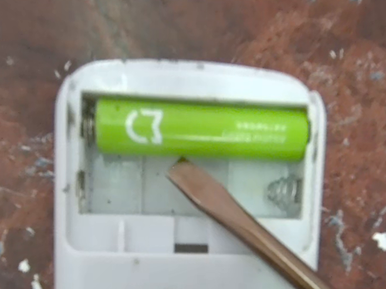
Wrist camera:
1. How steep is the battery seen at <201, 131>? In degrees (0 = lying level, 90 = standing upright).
2°
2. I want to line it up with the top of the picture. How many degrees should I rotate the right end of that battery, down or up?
Turn it 4° up
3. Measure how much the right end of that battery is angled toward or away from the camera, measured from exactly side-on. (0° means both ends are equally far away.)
10° away from the camera
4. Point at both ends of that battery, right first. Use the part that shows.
<308, 138> and <94, 123>
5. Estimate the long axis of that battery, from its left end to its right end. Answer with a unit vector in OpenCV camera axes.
x=0.99, y=0.06, z=0.14
